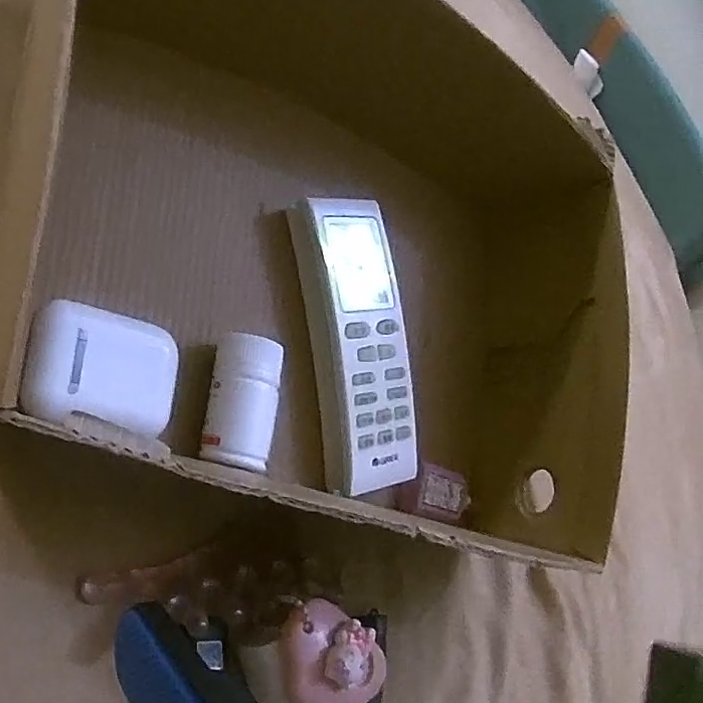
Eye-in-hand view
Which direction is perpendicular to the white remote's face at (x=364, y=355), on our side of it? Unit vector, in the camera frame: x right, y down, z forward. x=0.66, y=-0.09, z=-0.74
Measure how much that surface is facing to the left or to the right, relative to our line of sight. right by 43°
